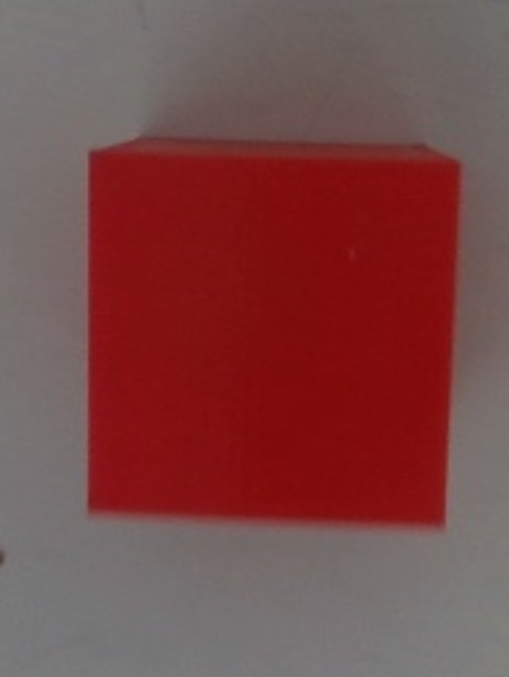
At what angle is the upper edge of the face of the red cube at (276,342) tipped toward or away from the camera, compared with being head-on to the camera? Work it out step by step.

Normal (right, down, forward): [-0.01, 0.19, -0.98]
Result: 11° toward the camera.

